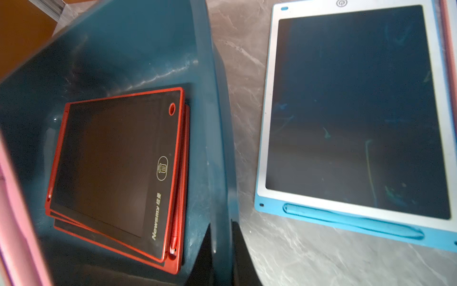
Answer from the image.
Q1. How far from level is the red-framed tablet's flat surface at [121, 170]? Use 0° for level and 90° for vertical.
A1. 7 deg

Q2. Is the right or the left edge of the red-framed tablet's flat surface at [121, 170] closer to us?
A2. right

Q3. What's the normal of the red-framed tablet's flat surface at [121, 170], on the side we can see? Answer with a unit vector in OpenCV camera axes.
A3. (-0.33, -0.15, -0.93)

